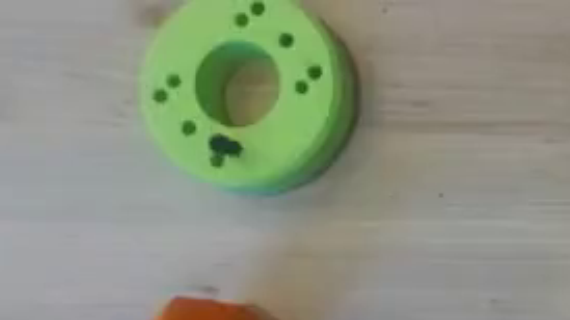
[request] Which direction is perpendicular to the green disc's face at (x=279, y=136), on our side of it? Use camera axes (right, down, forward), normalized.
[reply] (-0.45, -0.24, -0.86)
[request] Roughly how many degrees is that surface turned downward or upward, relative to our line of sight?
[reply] Up by 17 deg.
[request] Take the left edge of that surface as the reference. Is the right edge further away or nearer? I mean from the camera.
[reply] Nearer.
